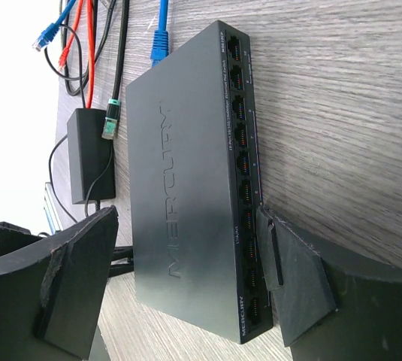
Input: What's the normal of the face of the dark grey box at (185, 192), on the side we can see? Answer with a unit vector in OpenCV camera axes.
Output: x=-0.73, y=0.00, z=-0.68
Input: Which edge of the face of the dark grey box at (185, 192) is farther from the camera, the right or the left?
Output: the left edge
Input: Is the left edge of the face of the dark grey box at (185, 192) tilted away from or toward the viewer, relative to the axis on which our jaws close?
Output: away from the viewer
